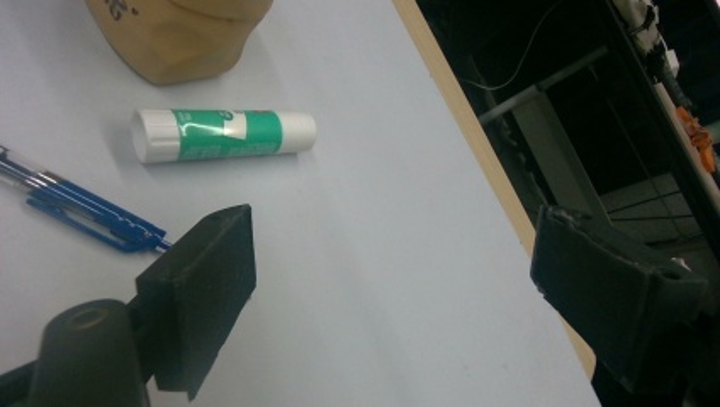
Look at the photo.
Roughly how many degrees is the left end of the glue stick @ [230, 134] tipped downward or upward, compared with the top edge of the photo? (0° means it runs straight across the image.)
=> Downward by 2°
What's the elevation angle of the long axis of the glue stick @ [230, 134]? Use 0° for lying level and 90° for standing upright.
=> 0°
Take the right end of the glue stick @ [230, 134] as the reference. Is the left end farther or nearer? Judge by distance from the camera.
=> Nearer
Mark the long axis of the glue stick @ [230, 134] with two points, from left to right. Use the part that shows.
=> [132, 138] and [315, 131]
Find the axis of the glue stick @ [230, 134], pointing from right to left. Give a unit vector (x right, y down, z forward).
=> [-0.71, 0.16, -0.69]
